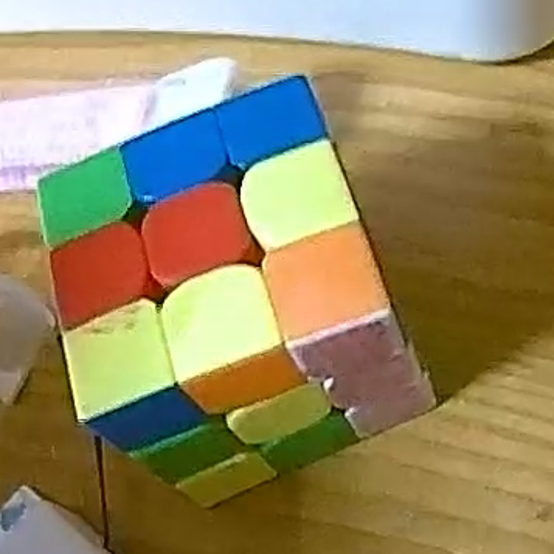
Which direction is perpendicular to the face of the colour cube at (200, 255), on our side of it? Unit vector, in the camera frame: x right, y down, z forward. x=-0.26, y=-0.45, z=-0.86
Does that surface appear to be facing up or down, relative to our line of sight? up
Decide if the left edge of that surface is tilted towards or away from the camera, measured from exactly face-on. away
